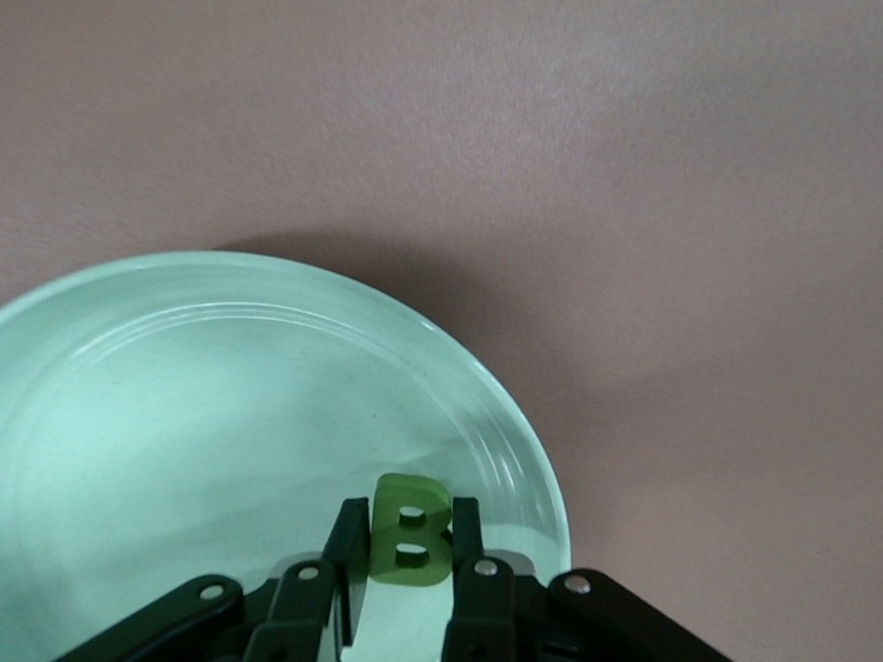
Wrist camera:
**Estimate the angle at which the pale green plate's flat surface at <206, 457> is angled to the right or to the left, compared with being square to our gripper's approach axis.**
2° to the right.

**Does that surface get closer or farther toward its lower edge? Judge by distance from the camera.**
Farther.

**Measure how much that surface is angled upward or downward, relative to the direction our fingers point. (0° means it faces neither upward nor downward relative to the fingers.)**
7° downward.

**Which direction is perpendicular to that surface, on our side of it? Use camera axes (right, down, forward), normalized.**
(0.04, 0.24, -0.97)

